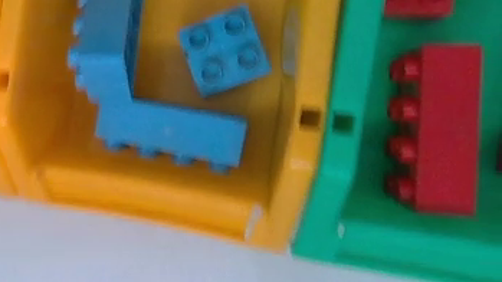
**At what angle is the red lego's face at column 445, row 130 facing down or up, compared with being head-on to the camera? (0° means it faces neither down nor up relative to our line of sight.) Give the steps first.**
Normal (right, down, forward): (0.03, 0.00, -1.00)
Result: up by 1 degree

